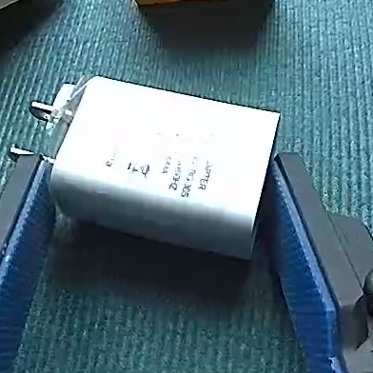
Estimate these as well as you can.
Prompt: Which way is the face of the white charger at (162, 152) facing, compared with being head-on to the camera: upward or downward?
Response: up

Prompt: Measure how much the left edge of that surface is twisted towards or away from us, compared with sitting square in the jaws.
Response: away by 6 deg

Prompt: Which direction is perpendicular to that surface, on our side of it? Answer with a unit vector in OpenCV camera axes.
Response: x=-0.07, y=-0.37, z=-0.93

